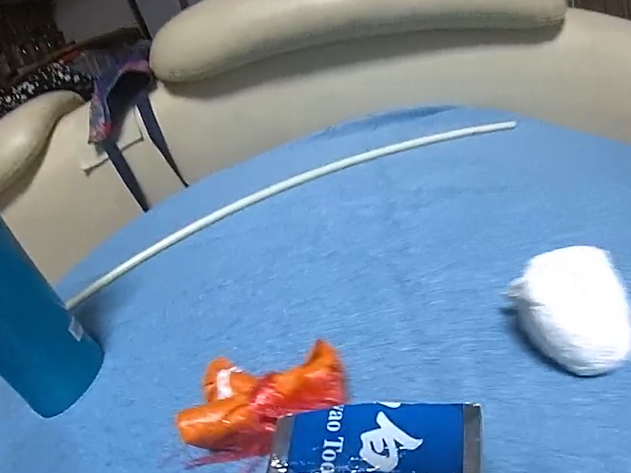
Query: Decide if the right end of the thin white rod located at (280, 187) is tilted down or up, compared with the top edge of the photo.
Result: Up
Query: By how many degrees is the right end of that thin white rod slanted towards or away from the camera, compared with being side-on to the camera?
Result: Away by 16°
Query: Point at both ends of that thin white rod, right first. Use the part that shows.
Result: (516, 124) and (66, 307)
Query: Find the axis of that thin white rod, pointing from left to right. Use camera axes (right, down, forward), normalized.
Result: (0.89, -0.40, 0.23)
